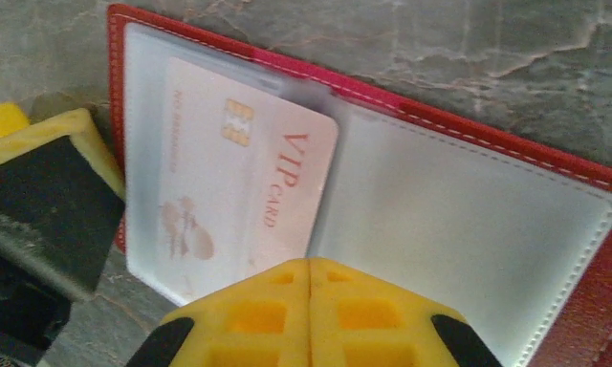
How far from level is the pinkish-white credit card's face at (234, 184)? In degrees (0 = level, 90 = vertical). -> 3 degrees
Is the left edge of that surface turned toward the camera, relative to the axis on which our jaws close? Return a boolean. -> false
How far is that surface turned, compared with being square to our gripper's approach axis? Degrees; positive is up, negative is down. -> 12
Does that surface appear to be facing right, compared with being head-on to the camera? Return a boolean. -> false
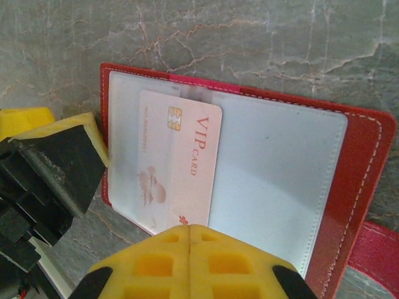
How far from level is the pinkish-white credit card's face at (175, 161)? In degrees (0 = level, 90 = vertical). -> 0 degrees
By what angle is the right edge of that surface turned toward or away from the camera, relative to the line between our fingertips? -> 37 degrees toward the camera
